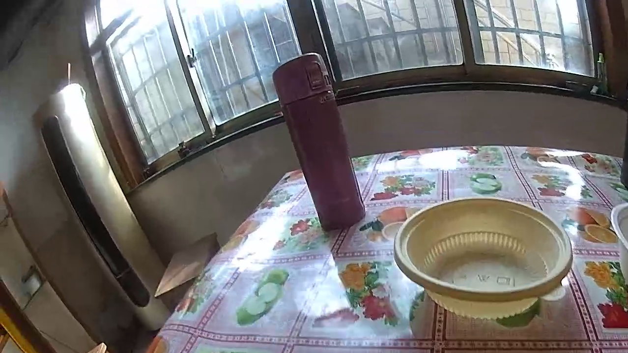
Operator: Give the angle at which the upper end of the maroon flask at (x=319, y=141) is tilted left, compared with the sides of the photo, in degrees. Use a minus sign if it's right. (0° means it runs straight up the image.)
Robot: 15
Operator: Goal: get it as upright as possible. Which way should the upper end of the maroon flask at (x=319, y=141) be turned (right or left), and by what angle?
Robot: Turn it 2° left
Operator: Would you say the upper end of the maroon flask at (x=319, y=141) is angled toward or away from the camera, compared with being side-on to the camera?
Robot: Toward
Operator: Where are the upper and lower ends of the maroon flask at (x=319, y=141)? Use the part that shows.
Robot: (x=297, y=56) and (x=342, y=228)
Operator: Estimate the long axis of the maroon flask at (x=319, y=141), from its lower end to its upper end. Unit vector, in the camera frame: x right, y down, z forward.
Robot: [-0.27, -0.91, -0.30]
